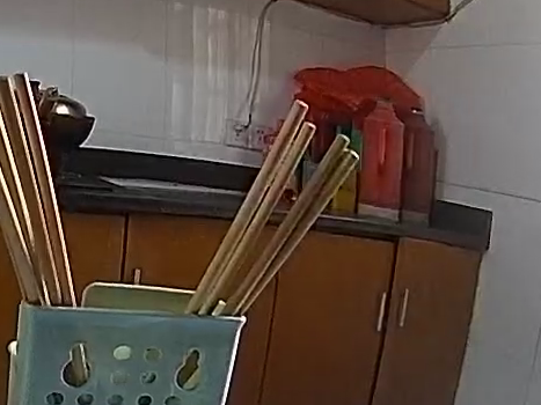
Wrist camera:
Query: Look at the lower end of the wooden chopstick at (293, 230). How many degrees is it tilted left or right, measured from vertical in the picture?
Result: left by 36°
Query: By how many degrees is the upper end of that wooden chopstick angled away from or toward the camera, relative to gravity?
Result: toward by 3°
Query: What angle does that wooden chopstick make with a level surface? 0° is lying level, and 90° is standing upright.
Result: 61°
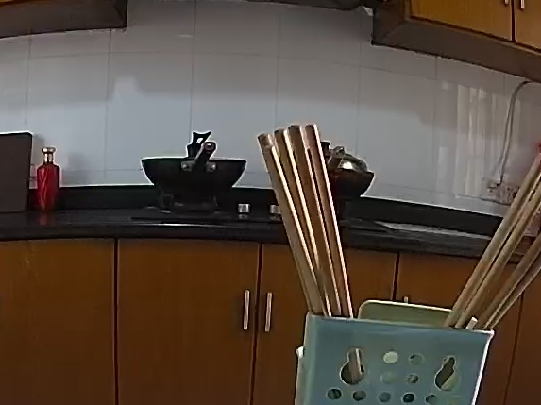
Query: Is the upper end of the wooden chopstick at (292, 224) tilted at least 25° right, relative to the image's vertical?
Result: no
